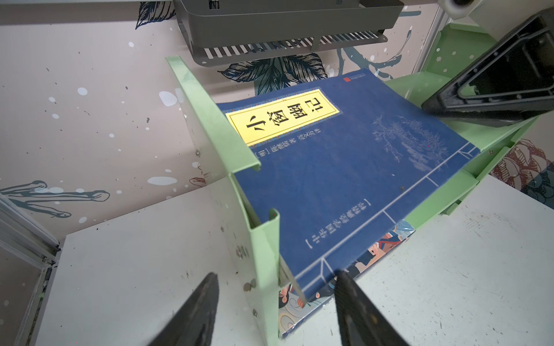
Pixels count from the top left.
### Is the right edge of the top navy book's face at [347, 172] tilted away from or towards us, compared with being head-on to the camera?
away

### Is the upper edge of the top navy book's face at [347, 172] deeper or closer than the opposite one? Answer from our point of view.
deeper

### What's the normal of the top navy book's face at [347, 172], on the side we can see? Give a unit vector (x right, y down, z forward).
[0.11, -0.60, -0.79]

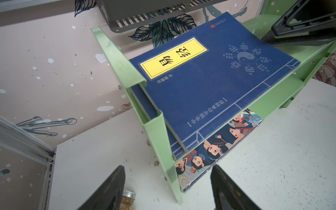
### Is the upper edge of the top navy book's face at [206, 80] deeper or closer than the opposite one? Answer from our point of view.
deeper

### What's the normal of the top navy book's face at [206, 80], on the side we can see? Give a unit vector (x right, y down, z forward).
[-0.05, -0.51, -0.86]

